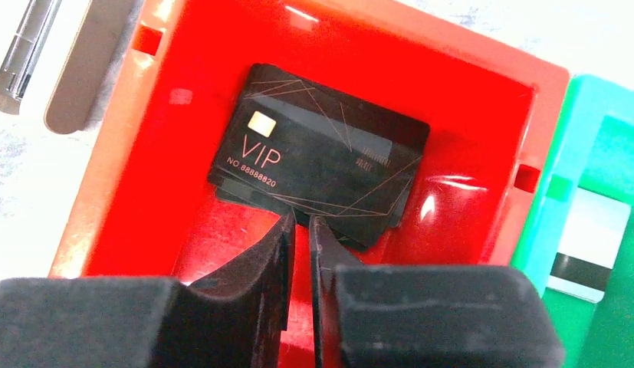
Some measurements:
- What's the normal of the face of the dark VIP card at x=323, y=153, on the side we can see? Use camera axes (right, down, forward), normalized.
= (0.08, 0.05, -1.00)
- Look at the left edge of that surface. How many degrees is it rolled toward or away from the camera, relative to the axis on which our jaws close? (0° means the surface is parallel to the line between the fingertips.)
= Toward by 4 degrees
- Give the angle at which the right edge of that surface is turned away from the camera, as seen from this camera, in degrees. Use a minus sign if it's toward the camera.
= 6
